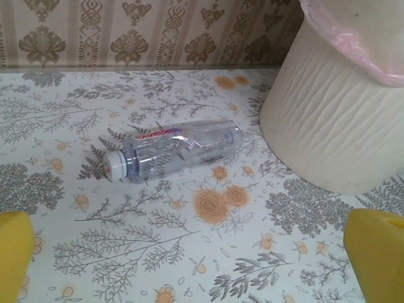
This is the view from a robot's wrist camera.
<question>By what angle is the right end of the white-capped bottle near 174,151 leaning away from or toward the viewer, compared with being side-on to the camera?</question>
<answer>away by 25 degrees</answer>
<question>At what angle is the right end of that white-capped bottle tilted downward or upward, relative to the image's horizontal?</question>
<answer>up by 16 degrees</answer>
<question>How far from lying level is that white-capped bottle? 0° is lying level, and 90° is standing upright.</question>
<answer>4 degrees</answer>
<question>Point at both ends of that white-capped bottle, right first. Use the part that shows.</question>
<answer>241,131 and 105,171</answer>
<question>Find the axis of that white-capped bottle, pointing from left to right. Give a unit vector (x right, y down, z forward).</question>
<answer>x=0.84, y=-0.26, z=0.48</answer>
